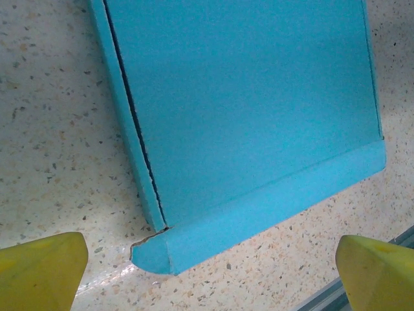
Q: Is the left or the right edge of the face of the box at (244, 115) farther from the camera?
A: Right.
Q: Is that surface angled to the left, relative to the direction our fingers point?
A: No.
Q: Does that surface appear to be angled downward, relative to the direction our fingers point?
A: No.
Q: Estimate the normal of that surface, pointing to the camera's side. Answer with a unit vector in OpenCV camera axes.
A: [0.45, 0.03, -0.89]
